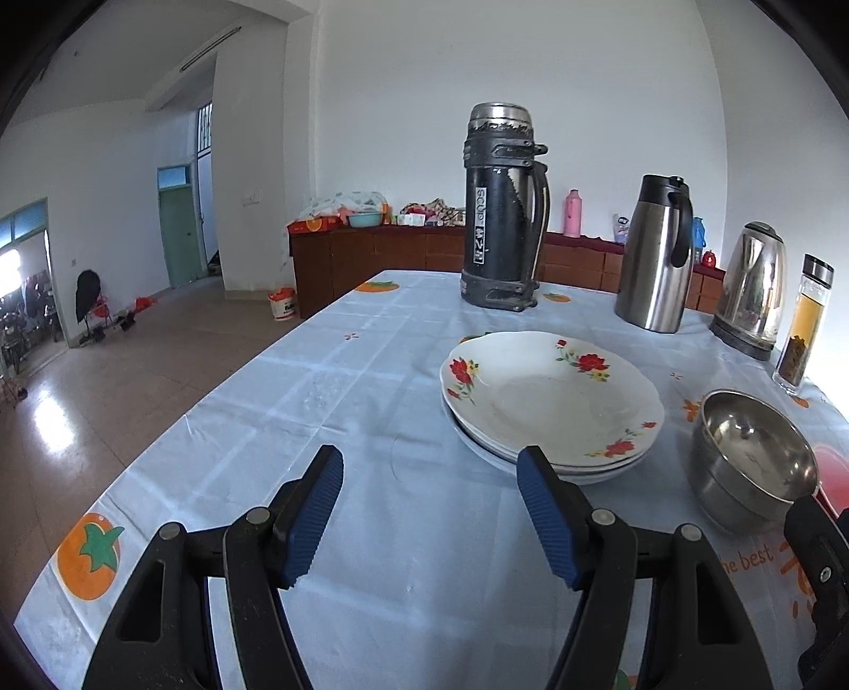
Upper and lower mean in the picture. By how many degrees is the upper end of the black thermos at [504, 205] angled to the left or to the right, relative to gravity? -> 0°
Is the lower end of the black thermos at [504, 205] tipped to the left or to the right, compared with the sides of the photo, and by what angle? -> 2° left
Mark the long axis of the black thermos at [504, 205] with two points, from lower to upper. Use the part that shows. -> [498, 310] and [505, 102]
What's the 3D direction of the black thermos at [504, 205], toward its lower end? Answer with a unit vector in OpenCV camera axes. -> (0.01, 0.91, 0.42)
